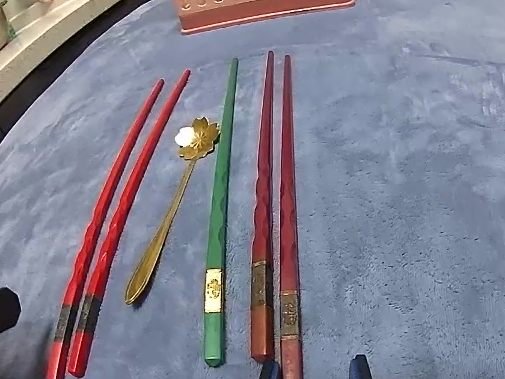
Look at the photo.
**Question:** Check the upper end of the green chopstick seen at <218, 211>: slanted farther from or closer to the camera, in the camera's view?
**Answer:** farther

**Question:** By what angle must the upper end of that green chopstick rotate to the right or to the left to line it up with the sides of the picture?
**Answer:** turn it 4 degrees left

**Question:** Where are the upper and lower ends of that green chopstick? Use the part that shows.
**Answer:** <236, 58> and <213, 366>

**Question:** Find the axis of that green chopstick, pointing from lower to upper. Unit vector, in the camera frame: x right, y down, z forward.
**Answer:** (0.00, -0.69, 0.72)

